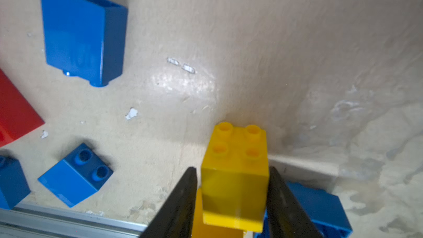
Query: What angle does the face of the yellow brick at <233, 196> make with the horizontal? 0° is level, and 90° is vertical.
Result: 8 deg
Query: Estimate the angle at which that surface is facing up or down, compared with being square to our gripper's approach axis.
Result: Up by 13 deg
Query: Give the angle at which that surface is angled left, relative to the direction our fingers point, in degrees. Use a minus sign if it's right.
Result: 6
